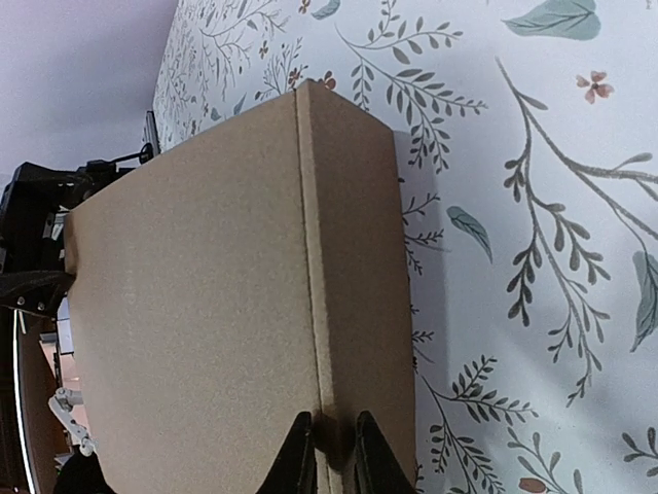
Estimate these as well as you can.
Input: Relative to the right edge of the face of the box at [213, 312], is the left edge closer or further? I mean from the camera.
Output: Further.
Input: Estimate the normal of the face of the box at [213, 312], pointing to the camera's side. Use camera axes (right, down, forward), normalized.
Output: (-0.55, 0.02, -0.83)
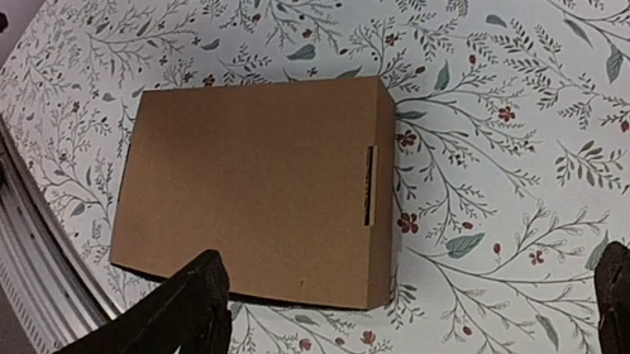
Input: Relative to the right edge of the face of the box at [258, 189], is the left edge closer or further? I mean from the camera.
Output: Further.
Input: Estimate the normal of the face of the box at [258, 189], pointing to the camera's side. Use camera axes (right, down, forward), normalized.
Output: (-0.39, -0.23, -0.89)
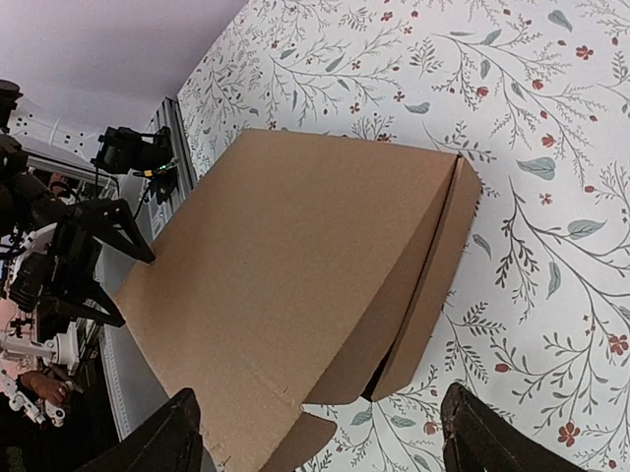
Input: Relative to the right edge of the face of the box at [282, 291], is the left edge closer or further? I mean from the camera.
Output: Further.
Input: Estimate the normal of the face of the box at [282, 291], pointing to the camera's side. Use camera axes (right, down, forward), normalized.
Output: (-0.45, -0.55, -0.70)
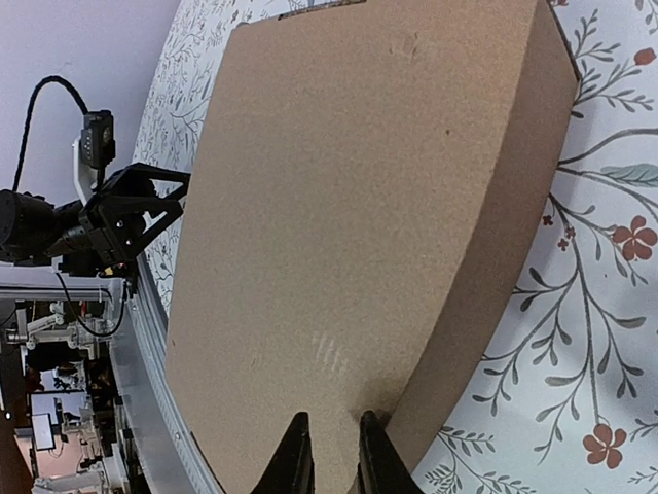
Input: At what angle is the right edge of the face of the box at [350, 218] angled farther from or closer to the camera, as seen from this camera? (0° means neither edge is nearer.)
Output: Closer to the camera by 43°.
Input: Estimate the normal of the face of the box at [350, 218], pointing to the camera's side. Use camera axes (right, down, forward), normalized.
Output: (-0.72, -0.04, -0.70)
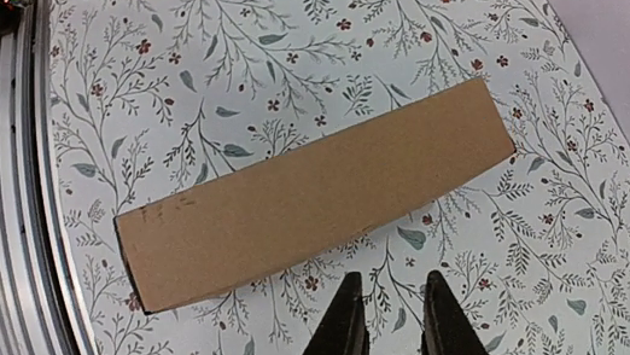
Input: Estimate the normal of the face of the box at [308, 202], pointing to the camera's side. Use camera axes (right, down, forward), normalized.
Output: (0.09, -0.12, -0.99)
